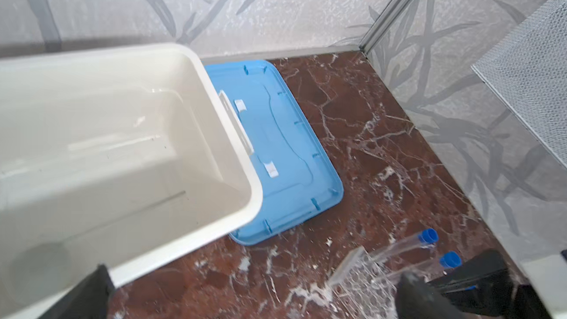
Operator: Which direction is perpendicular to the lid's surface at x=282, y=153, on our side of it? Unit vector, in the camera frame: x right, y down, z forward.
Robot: (0.41, -0.46, -0.79)
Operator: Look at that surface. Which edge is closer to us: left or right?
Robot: Left
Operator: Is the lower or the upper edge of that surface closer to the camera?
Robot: Lower
